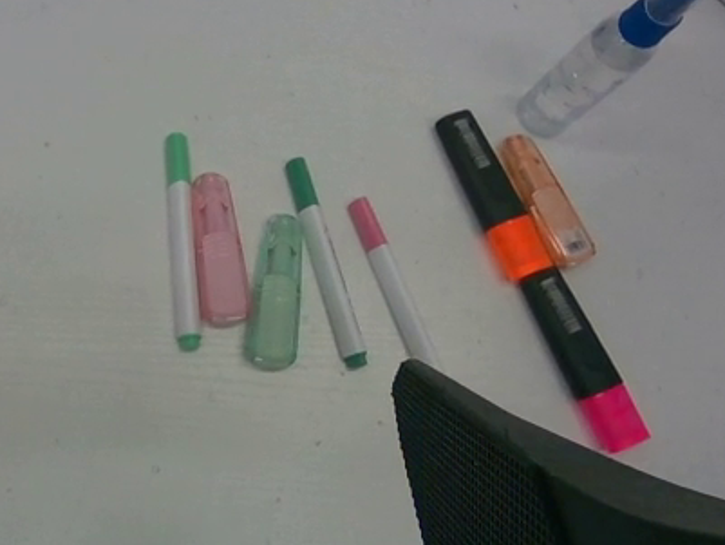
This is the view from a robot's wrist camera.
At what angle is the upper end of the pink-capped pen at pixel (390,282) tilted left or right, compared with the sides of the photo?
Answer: left by 22 degrees
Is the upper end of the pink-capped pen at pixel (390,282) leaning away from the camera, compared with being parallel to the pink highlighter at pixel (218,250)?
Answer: no
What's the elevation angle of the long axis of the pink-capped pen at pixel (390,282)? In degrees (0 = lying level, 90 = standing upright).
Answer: 0 degrees
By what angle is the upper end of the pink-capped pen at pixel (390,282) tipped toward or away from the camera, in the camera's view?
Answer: away from the camera by 8 degrees
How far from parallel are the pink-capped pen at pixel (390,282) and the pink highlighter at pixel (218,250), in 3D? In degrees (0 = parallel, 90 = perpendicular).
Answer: 14 degrees
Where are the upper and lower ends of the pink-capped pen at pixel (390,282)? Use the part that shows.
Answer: (356,199) and (424,367)
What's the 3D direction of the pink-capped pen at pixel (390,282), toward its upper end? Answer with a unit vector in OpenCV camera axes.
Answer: [-0.37, -0.92, 0.16]
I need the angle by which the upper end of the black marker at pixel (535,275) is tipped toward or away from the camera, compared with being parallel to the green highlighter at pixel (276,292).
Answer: toward the camera by 19 degrees
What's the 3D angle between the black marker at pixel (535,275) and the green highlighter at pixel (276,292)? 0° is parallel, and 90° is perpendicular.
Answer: 31 degrees
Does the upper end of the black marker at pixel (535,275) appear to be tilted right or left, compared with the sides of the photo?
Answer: left
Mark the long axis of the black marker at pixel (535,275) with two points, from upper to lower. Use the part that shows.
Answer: (448,114) and (629,449)
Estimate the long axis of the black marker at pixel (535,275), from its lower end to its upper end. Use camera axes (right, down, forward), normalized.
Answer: [-0.43, -0.89, 0.14]
